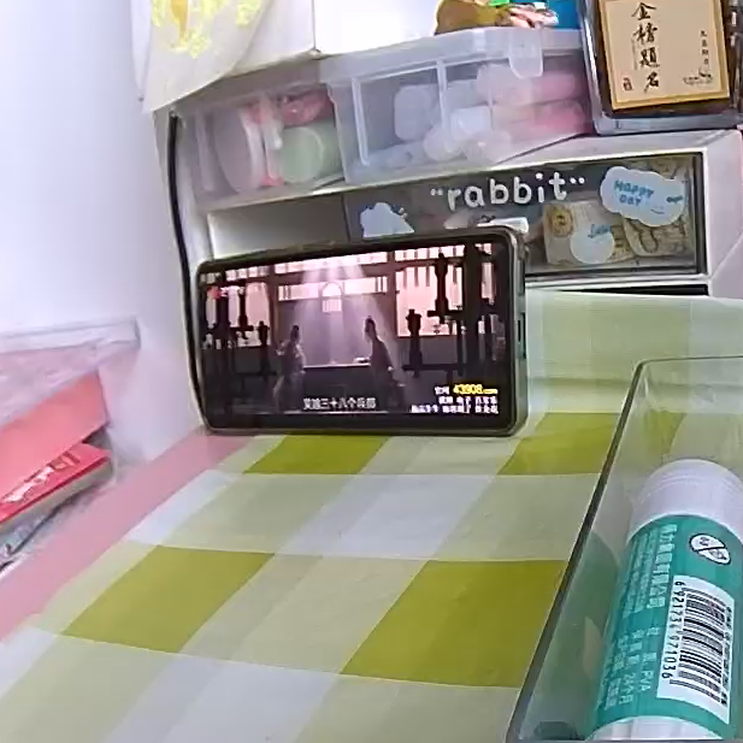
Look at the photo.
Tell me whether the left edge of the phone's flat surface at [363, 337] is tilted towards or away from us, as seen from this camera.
away
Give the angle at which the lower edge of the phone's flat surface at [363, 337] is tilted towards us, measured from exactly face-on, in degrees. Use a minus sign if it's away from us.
-5
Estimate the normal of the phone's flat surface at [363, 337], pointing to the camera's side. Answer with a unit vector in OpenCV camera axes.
x=-0.55, y=0.10, z=-0.83
